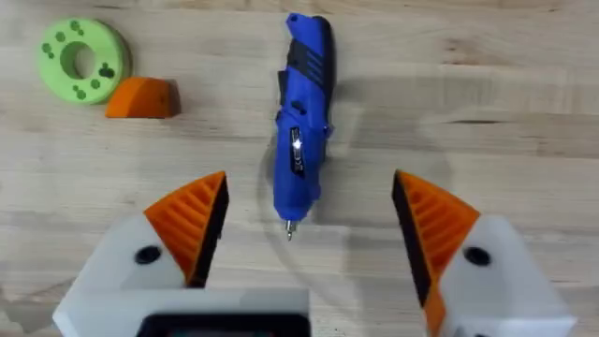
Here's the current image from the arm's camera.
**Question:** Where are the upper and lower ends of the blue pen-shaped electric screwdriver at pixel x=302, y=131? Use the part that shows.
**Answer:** x=317, y=16 and x=288, y=239

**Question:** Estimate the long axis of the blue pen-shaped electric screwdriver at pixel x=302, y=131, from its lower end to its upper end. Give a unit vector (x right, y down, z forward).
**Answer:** [0.13, -0.99, -0.10]

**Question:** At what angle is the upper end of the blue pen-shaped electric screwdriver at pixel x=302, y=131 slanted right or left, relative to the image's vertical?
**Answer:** right by 7°

